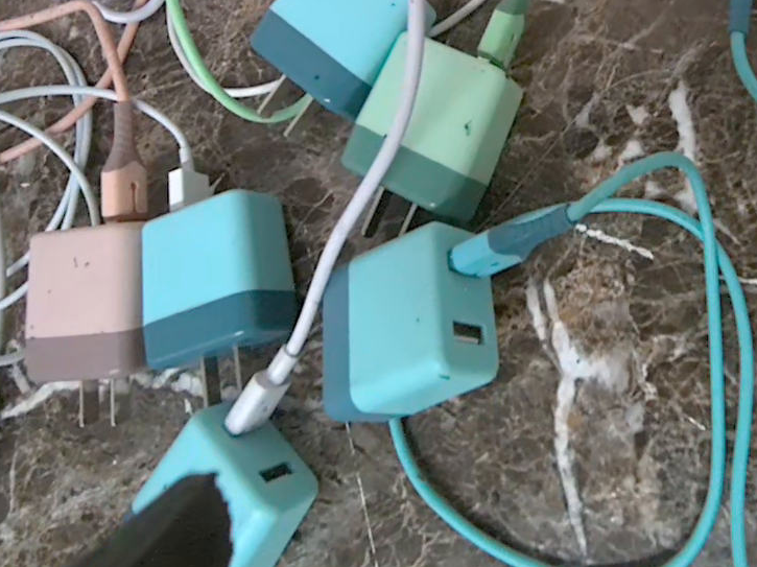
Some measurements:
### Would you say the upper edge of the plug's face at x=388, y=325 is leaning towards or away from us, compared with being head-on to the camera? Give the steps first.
Normal (right, down, forward): (-0.73, -0.17, -0.67)
Result: Away.

